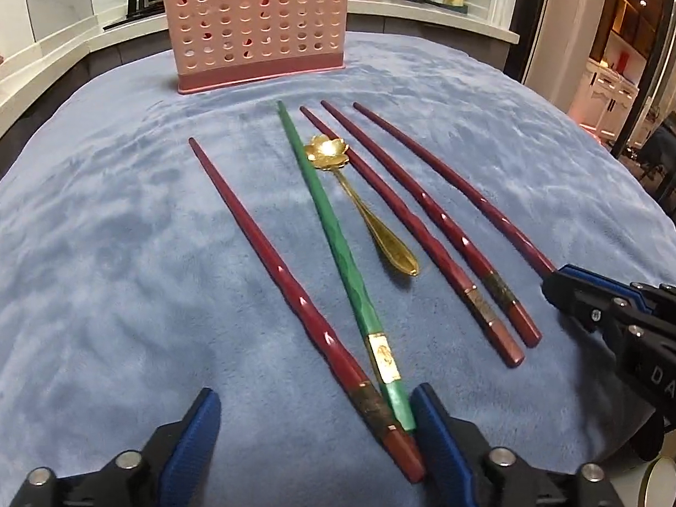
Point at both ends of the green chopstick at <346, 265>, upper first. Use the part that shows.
<277, 102> and <407, 432>

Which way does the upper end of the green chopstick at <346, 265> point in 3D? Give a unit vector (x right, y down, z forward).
(-0.29, -0.74, 0.61)

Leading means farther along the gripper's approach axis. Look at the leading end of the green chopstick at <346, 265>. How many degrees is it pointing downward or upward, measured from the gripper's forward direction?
42 deg up

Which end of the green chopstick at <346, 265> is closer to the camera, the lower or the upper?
lower

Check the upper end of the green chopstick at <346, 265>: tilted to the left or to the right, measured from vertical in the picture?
left

